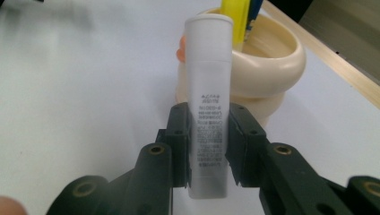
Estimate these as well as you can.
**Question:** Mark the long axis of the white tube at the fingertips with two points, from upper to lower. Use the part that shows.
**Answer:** 210,13 and 205,199

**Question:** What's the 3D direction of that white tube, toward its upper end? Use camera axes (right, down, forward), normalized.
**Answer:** (0.02, -1.00, -0.04)

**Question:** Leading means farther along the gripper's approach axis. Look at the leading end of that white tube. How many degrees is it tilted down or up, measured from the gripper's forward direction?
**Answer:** Up by 74 degrees.

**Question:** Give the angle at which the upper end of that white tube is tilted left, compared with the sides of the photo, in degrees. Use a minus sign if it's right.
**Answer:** -2

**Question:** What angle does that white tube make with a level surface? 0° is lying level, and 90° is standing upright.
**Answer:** 44 degrees.

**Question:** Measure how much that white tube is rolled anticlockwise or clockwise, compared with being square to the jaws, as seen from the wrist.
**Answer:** Clockwise by 1 degree.

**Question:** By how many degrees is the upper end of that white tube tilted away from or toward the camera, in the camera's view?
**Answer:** Toward by 2 degrees.

